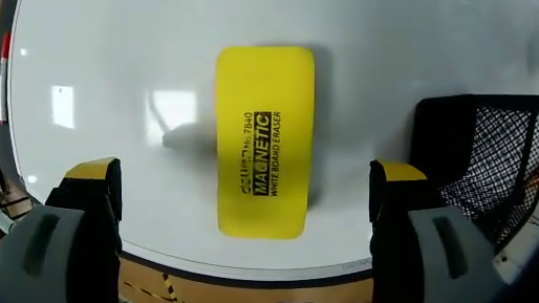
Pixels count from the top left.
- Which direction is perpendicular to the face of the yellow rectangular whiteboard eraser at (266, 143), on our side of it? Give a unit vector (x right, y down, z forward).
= (-0.06, 0.28, -0.96)
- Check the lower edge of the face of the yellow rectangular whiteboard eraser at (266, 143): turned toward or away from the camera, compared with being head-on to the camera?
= away
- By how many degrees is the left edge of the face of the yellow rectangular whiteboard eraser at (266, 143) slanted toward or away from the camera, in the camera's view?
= 4 degrees away
